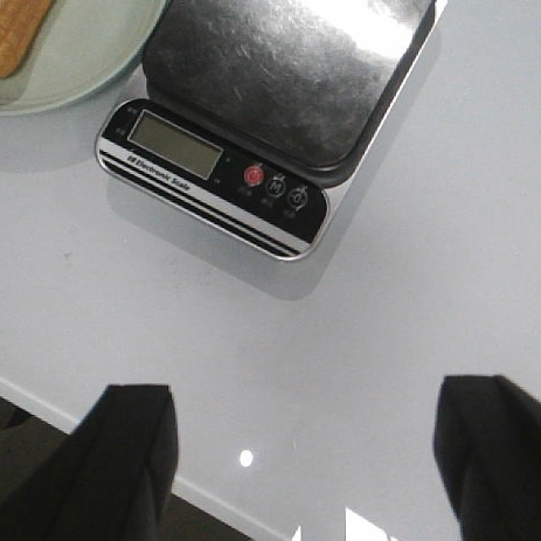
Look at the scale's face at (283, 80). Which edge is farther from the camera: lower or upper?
upper

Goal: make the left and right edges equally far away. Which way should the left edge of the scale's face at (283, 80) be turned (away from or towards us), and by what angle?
turn it 4° towards us

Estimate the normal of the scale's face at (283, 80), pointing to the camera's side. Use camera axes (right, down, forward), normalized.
(-0.08, -0.13, -0.99)

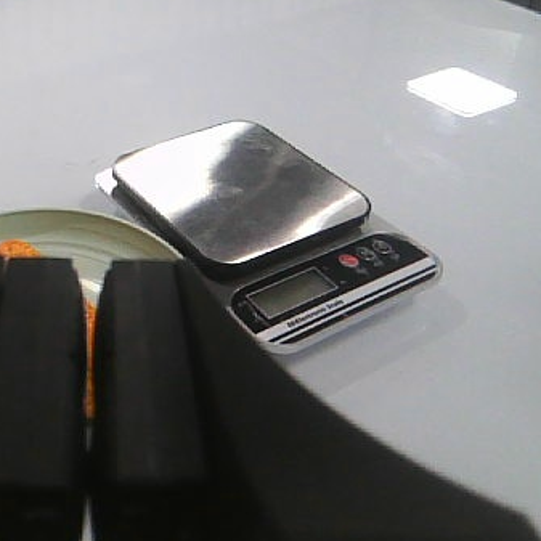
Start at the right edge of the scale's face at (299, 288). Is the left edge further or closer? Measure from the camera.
closer

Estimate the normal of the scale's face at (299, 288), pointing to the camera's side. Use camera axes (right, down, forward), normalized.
(0.19, -0.70, -0.69)

